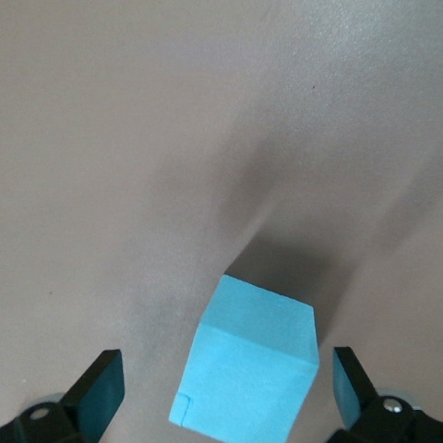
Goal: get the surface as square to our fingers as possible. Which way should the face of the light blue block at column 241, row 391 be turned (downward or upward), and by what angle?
Turn it up by 7°.

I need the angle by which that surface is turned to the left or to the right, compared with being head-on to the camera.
Left by 12°.

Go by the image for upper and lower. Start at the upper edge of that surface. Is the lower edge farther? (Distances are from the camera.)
Yes.

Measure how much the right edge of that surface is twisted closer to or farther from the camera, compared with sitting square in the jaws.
Closer by 8°.

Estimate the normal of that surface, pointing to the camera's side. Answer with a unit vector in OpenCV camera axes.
(-0.22, 0.23, -0.95)

